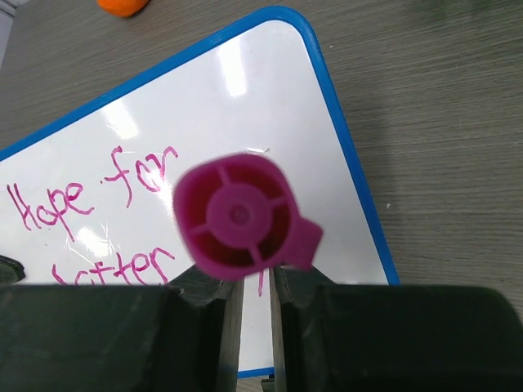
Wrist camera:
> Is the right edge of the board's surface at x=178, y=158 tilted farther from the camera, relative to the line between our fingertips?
no
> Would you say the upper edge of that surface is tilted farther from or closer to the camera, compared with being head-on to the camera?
closer to the camera
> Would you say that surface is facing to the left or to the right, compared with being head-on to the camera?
to the left
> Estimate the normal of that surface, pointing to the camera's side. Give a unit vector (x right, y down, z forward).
x=-0.23, y=0.32, z=-0.92
